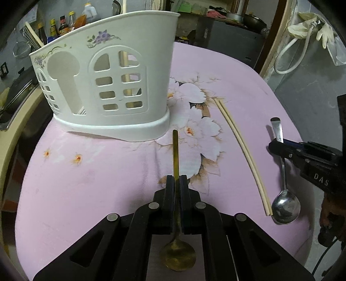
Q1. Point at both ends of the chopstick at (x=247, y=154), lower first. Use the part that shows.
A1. (x=270, y=216) and (x=215, y=97)

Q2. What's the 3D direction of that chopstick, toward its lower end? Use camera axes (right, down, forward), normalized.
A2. x=0.22, y=0.82, z=-0.53

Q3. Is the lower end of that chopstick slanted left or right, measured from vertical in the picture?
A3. Right.

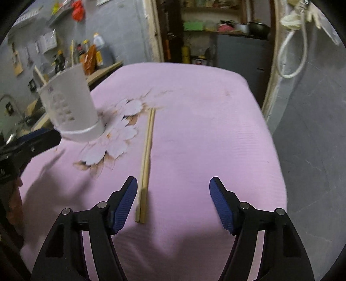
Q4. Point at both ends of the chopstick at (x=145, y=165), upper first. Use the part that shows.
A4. (x=153, y=108) and (x=141, y=223)

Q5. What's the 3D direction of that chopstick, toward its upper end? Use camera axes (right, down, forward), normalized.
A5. x=-0.03, y=-0.72, z=0.69

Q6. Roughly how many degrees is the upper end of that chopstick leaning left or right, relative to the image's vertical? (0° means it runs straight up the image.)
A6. 6 degrees right.

